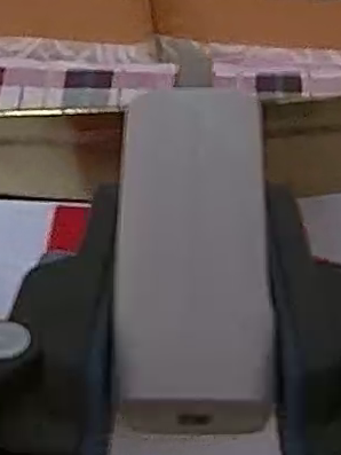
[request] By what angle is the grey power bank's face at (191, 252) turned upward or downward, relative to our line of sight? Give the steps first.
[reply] Normal (right, down, forward): [-0.03, -0.40, -0.92]
Result: Upward by 21°
